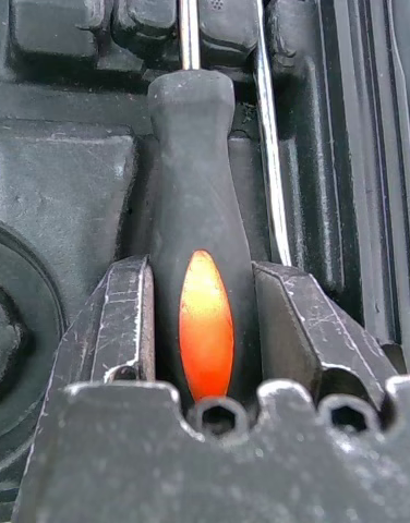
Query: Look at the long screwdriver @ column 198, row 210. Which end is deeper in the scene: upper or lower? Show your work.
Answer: Ends: lower column 212, row 402; upper column 183, row 0
Axis, upper to lower (right, down, forward): x=0.07, y=0.98, z=-0.16
Result: upper
